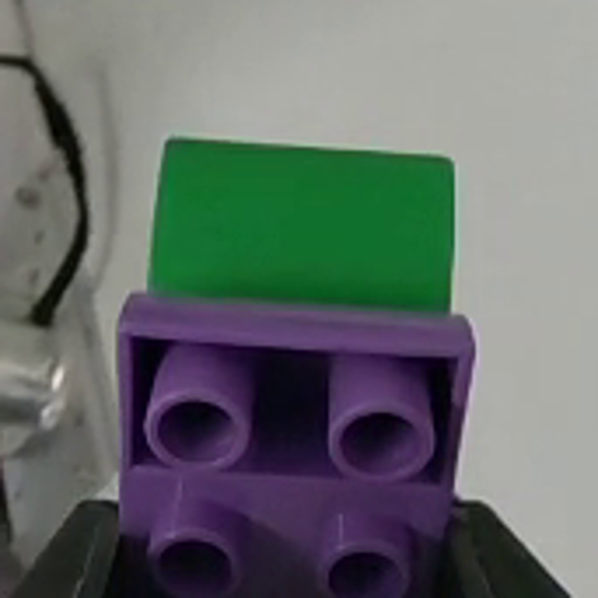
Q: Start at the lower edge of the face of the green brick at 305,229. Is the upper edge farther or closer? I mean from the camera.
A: farther
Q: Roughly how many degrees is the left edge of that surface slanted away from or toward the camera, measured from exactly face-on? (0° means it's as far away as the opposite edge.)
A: 5° toward the camera
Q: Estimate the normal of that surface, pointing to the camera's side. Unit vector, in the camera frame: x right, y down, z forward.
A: (0.07, -0.54, -0.84)
